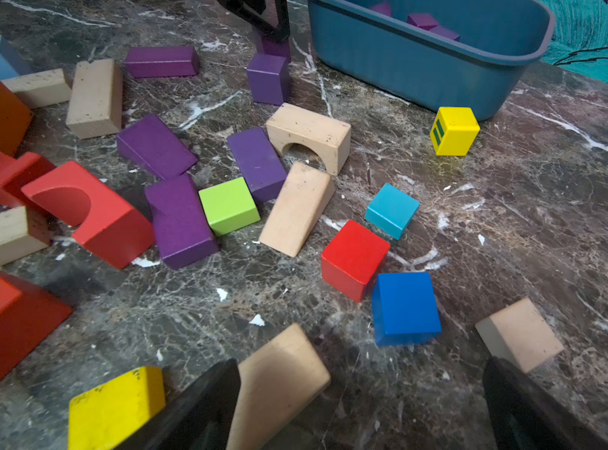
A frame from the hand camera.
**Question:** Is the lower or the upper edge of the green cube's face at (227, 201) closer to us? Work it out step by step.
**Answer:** Normal (right, down, forward): x=-0.11, y=-0.54, z=-0.84
Result: lower

